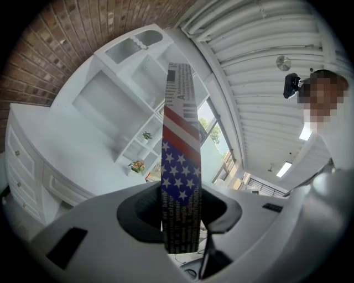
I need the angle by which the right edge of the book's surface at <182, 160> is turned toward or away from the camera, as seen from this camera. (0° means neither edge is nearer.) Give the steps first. Normal (right, down, forward): [0.01, -0.25, -0.97]
Result: Away from the camera by 4 degrees.
